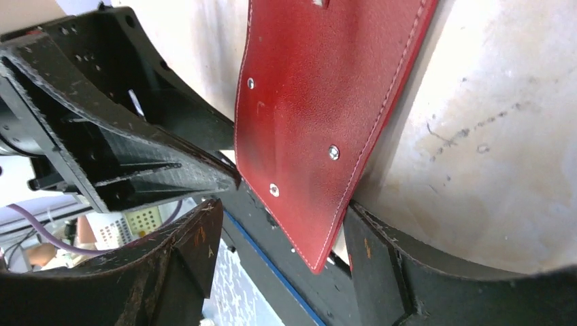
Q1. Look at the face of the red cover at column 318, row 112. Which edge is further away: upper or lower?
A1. the lower edge

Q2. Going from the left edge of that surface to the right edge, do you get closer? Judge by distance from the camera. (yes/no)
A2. yes

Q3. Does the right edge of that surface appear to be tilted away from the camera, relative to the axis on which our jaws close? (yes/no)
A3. no

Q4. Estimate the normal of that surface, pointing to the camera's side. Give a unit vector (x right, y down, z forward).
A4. [-0.78, 0.25, -0.57]

